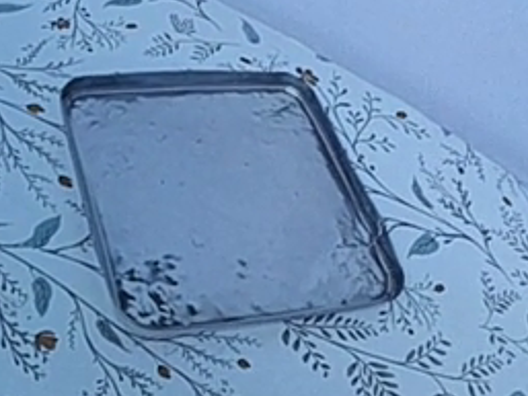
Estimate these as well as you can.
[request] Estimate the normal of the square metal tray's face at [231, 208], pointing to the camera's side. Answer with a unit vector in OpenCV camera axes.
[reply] (0.35, -0.61, -0.71)
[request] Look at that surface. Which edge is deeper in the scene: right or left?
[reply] the right edge
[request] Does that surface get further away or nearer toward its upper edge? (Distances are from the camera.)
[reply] further away
